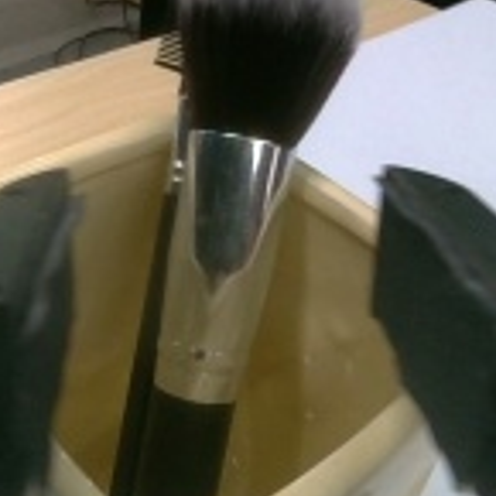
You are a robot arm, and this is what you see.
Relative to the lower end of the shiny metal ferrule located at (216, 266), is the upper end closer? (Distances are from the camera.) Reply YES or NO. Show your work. Ends: upper (242, 136); lower (190, 400)
Axis, lower to upper (right, down, forward): (0.20, -0.96, -0.18)
Result: YES
